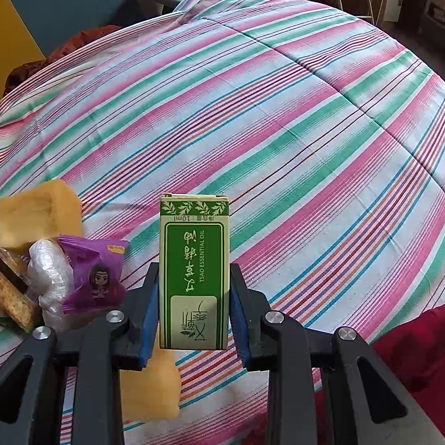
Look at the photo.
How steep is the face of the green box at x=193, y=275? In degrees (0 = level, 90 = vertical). 15 degrees
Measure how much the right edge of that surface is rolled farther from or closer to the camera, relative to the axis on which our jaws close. Closer by 1 degree
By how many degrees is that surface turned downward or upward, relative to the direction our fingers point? Up by 29 degrees
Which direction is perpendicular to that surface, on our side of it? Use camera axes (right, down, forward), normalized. [0.11, -0.18, -0.98]
